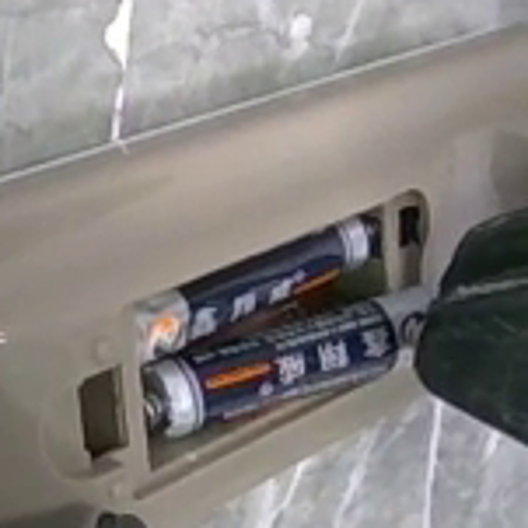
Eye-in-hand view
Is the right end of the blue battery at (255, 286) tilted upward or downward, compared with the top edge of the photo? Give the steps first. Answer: Ends: right (381, 230); left (132, 340)
Result: Up
